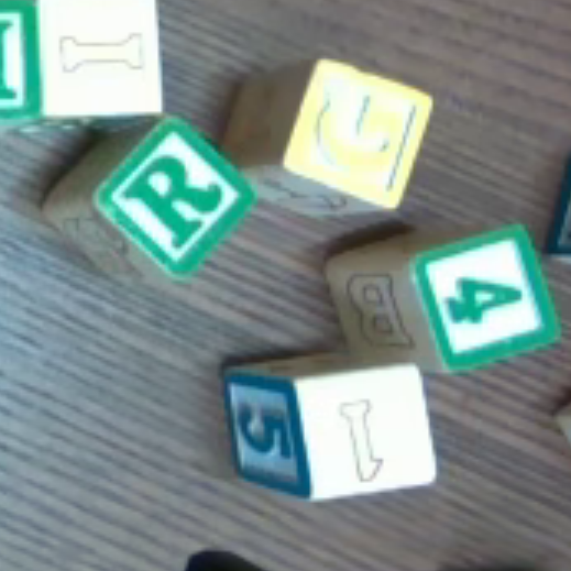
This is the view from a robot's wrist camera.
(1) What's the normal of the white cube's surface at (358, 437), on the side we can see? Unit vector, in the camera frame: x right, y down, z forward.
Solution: [0.55, 0.00, -0.83]
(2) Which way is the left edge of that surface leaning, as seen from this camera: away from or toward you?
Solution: toward me
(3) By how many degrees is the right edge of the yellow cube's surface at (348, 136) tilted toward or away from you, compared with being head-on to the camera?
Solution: 37° away from me
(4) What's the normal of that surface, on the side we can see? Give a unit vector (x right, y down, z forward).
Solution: [0.57, -0.01, -0.82]
